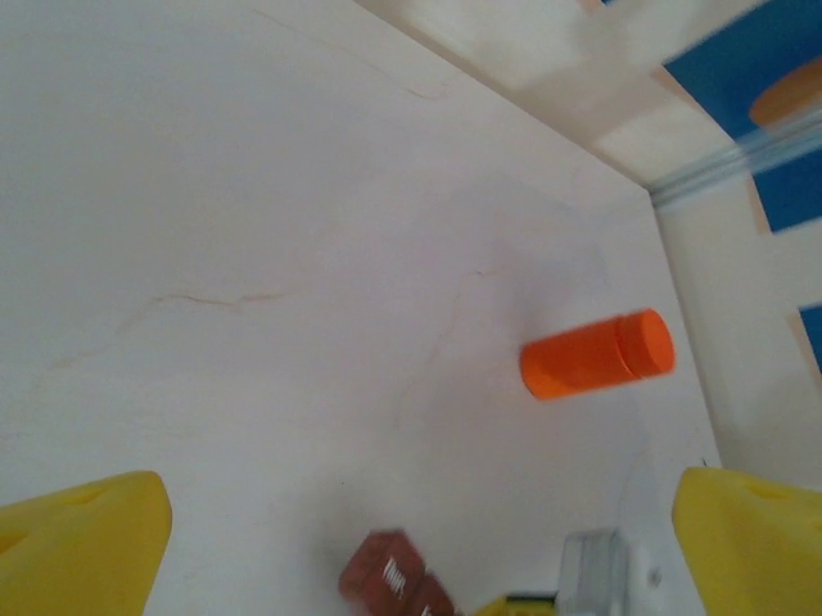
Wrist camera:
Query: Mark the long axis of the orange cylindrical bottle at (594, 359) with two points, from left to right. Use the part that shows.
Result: (522, 377) and (671, 338)
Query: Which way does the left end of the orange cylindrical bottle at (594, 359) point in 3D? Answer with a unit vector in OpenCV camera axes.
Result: (-0.65, 0.31, 0.69)
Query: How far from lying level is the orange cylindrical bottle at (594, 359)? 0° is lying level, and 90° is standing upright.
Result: 89°
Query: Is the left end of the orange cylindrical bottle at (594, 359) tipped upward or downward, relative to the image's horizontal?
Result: Downward
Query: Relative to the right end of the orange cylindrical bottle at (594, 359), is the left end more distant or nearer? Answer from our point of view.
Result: More distant
